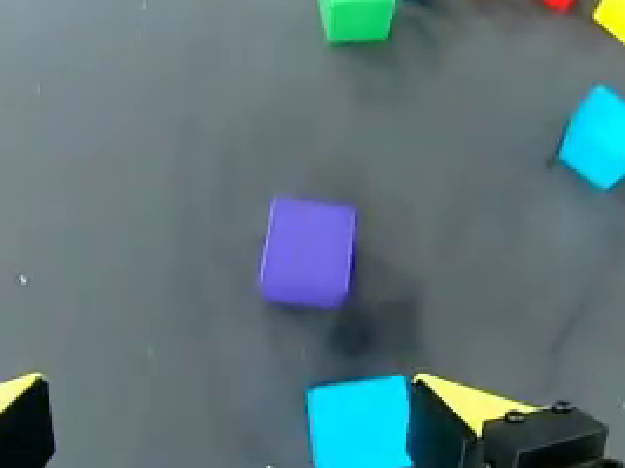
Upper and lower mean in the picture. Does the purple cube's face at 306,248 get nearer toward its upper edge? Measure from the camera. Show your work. Normal (right, down, forward): x=0.05, y=-0.33, z=-0.94
Result: no
